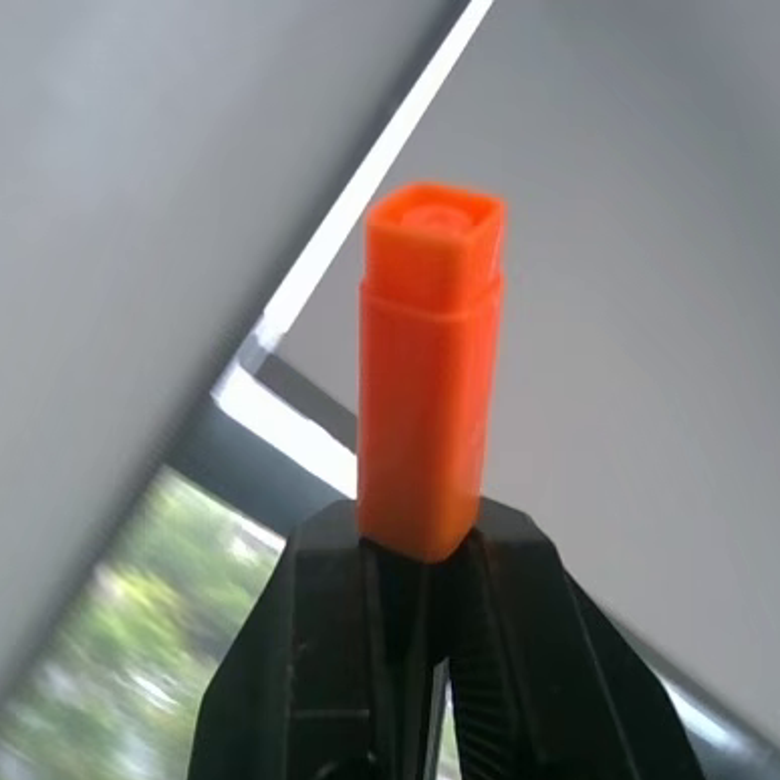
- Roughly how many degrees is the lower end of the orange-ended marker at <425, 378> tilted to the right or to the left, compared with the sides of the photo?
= 4° left
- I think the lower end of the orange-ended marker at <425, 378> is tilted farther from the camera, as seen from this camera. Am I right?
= Yes
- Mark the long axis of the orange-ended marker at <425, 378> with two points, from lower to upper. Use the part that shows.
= <413, 560> and <438, 184>
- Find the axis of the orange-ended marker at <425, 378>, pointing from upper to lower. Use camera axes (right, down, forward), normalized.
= x=-0.04, y=0.92, z=0.40
